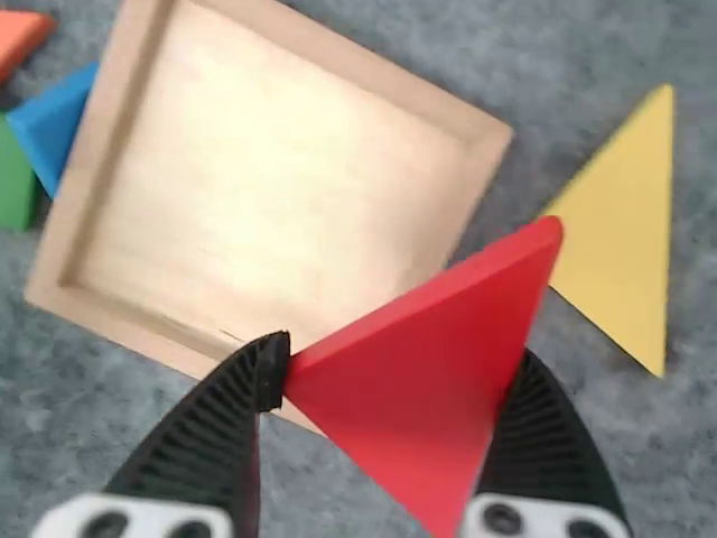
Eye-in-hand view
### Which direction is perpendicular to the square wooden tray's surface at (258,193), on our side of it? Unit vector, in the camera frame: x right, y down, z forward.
[-0.02, 0.22, -0.98]

